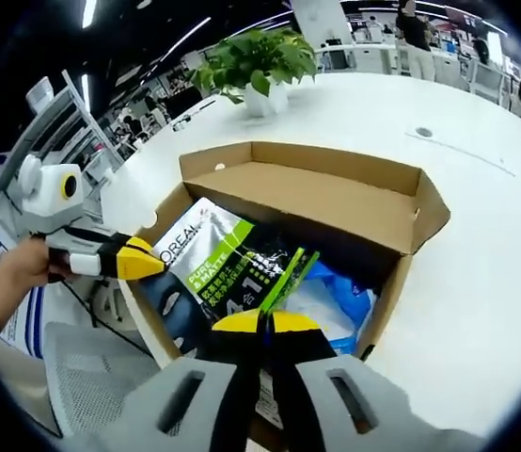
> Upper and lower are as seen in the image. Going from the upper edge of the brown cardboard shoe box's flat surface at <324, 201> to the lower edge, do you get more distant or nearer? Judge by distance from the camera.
nearer
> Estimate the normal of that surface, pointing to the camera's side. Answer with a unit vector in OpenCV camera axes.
x=-0.04, y=-0.87, z=-0.48
